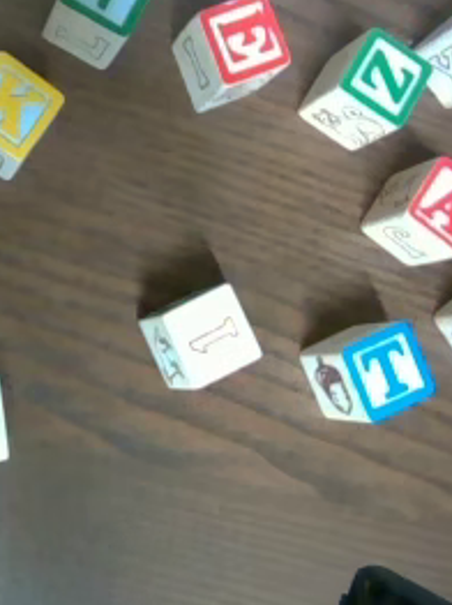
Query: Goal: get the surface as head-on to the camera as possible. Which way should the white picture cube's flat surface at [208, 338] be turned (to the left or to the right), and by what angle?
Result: turn it left by 21°
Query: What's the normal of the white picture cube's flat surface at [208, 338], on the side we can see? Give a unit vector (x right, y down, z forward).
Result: x=0.38, y=-0.04, z=-0.92
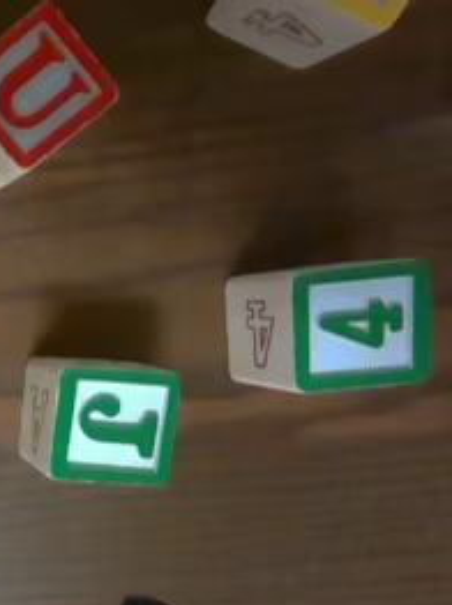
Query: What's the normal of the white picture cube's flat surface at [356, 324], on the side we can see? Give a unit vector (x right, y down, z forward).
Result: x=0.45, y=0.01, z=-0.89
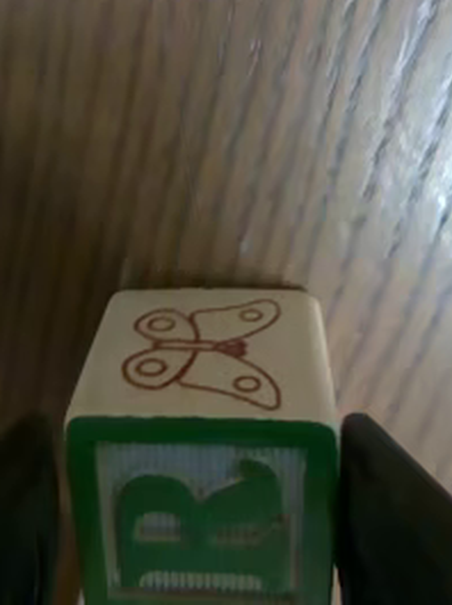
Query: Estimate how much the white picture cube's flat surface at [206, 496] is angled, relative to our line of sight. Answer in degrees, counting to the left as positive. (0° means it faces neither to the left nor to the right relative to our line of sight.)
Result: 5
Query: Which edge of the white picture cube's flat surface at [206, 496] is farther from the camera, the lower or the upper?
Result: lower
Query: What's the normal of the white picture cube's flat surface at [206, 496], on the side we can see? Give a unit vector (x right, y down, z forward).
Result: x=-0.04, y=0.39, z=-0.92
